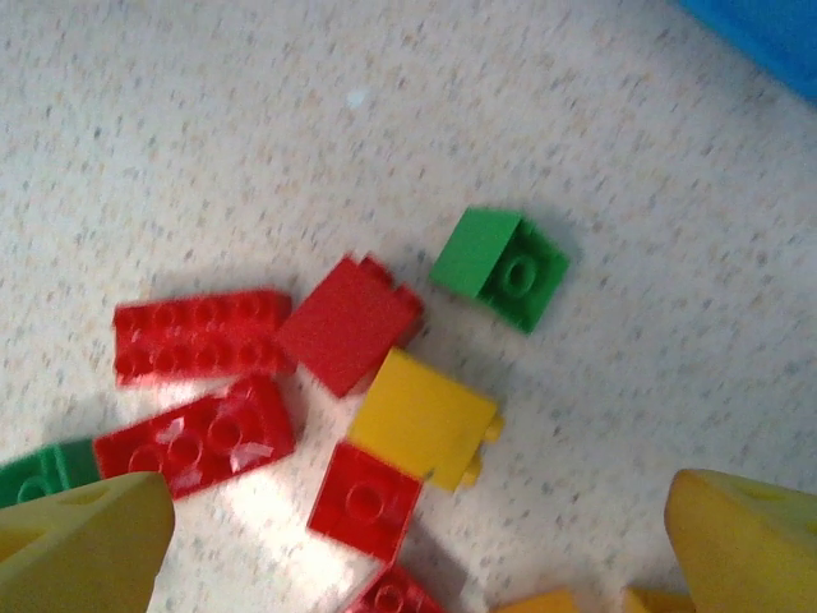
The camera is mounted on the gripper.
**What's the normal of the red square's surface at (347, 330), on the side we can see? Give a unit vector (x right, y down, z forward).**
(-0.14, -0.11, -0.98)

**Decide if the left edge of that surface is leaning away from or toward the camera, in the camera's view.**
Away

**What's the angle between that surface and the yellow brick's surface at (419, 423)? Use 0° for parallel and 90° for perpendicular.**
2 degrees

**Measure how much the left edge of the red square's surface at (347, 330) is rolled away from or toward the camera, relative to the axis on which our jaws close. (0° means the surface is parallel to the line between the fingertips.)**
Away by 7 degrees

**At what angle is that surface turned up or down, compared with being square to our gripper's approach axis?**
Up by 32 degrees

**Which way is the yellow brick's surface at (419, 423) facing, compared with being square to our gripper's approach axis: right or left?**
Left

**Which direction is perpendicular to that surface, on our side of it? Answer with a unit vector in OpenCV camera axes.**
(-0.13, -0.14, -0.98)

